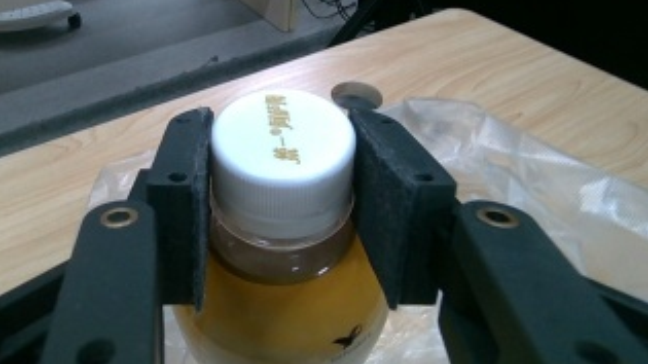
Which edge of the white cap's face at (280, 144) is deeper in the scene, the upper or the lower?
the upper edge
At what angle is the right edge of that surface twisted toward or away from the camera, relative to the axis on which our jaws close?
away from the camera by 1°
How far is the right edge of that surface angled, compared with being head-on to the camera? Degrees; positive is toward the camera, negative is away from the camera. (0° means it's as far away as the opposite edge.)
-7
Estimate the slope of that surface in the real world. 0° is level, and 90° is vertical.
2°
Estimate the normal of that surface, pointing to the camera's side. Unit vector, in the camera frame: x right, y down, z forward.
(0.15, -0.68, -0.72)
